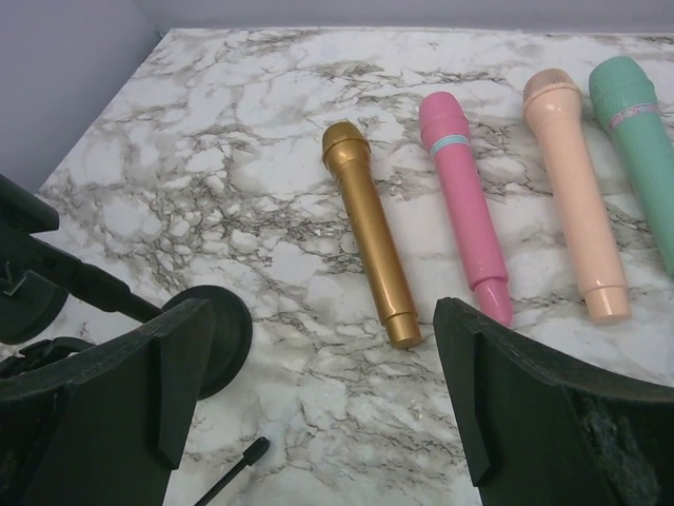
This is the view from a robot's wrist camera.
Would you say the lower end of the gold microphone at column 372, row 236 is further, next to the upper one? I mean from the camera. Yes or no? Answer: no
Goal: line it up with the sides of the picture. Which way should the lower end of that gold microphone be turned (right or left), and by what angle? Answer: turn it 18° left
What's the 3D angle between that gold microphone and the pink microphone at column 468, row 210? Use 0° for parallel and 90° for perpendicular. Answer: 8°
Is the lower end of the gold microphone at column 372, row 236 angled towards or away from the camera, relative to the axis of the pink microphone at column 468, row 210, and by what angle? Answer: 2° towards
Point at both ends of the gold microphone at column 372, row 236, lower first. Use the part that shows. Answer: column 409, row 347 and column 335, row 123
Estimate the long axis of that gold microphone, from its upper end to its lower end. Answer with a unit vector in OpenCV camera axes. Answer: (0.23, 0.84, -0.49)
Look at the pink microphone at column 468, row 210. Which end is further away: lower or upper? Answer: upper
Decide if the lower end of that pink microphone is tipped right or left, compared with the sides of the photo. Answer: right
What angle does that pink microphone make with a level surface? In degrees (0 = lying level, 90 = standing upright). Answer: 4°
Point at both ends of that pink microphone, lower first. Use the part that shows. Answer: column 502, row 326 and column 433, row 93
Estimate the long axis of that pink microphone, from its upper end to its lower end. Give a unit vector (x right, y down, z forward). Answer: (0.11, 0.89, -0.45)
